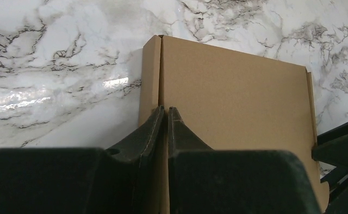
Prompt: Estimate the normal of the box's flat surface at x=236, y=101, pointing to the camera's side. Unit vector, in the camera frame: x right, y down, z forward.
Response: (0.48, -0.14, -0.87)

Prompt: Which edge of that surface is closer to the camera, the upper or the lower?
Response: The lower edge.

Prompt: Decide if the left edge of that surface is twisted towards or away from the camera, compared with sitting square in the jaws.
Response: Towards the camera.

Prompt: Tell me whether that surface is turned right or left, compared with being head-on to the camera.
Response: Right.

